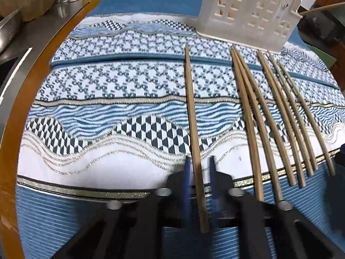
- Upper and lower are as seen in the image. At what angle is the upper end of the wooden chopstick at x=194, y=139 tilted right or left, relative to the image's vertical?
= left by 6°
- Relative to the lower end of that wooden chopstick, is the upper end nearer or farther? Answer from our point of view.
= farther
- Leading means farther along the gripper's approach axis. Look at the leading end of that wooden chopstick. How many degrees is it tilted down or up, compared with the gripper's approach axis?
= up by 46°
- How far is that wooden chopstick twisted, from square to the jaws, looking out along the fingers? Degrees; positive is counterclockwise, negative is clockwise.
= 8
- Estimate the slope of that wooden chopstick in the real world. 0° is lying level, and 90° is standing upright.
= 1°
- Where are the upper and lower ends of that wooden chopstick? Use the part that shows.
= x=185, y=44 and x=204, y=233
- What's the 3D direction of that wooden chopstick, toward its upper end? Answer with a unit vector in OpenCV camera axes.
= x=-0.03, y=-0.90, z=0.43
